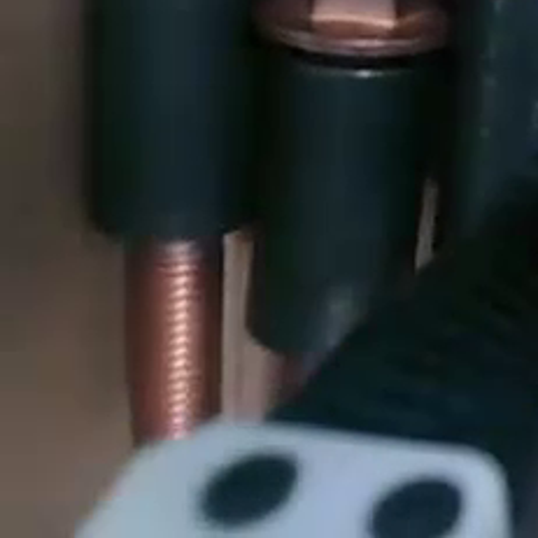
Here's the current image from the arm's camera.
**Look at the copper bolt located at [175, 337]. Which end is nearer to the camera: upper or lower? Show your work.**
Ends: lower [173, 438]; upper [177, 240]
Axis, upper to lower (right, down, forward): [0.02, 0.94, 0.33]
Result: Upper.

